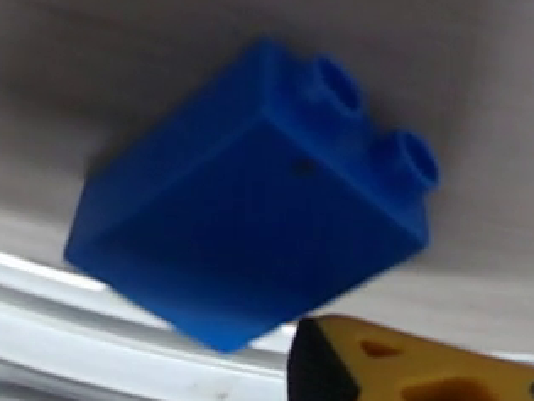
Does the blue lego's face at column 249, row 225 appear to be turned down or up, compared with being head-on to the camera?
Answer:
down
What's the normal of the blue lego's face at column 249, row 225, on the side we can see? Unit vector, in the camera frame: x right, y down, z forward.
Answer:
(-0.03, 0.69, -0.72)
